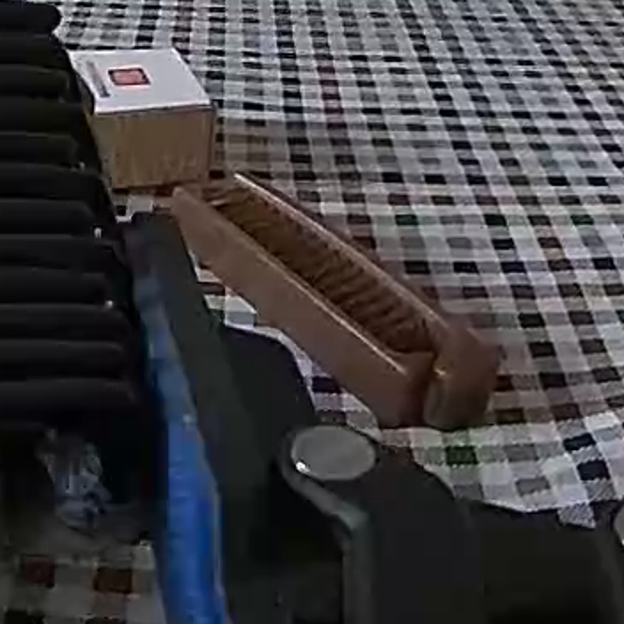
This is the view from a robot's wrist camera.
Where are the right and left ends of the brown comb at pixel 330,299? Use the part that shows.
478,416 and 181,181
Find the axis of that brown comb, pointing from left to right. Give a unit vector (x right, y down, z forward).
x=0.62, y=0.51, z=-0.59
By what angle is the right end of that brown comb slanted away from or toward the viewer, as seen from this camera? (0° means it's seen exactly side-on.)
37° toward the viewer
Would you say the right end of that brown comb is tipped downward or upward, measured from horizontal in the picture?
downward
